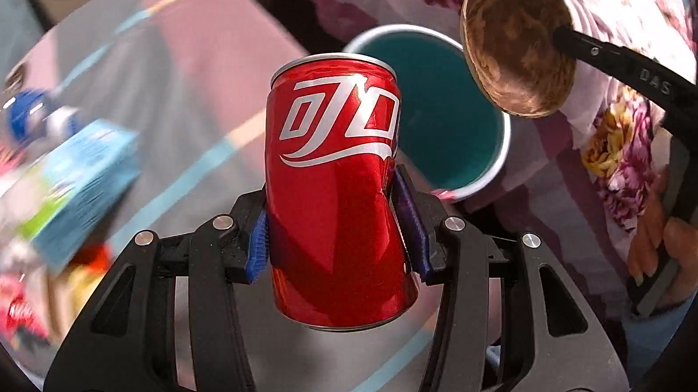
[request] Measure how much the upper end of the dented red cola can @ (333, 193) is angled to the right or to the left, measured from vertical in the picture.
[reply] to the left by 2 degrees
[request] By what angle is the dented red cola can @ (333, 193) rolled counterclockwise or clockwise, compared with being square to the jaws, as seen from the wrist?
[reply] counterclockwise by 3 degrees
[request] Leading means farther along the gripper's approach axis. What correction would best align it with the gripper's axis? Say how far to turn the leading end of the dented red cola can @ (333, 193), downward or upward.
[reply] turn it downward by 54 degrees
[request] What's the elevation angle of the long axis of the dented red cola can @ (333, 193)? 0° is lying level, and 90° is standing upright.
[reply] 8 degrees
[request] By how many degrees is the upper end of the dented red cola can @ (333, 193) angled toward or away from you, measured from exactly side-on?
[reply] away from me by 3 degrees
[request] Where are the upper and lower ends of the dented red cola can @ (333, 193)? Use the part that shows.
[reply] (329, 53) and (339, 331)
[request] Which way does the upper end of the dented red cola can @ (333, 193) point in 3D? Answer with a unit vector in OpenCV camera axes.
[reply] x=-0.04, y=-1.00, z=0.02
